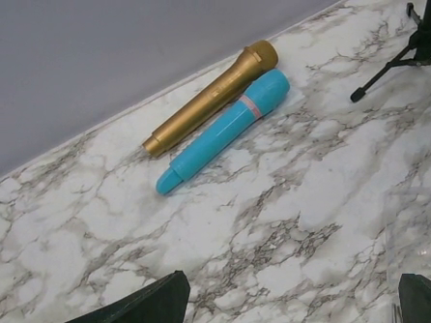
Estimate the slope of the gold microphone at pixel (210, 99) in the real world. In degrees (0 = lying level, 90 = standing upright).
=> 6 degrees.
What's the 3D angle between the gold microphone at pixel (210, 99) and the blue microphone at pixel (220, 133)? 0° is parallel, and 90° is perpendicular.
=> 3 degrees.
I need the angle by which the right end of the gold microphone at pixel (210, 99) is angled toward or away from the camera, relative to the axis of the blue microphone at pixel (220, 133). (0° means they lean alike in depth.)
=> Toward by 2 degrees.
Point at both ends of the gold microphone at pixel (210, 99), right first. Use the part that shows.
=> (272, 46) and (148, 153)
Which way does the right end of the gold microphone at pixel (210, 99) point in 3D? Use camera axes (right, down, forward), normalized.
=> (0.75, -0.67, 0.01)
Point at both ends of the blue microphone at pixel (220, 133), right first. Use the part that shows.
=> (284, 75) and (157, 191)
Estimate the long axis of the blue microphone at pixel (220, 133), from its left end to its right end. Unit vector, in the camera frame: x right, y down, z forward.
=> (0.73, -0.68, 0.05)
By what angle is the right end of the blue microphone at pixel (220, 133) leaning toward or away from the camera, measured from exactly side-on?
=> Away by 6 degrees.
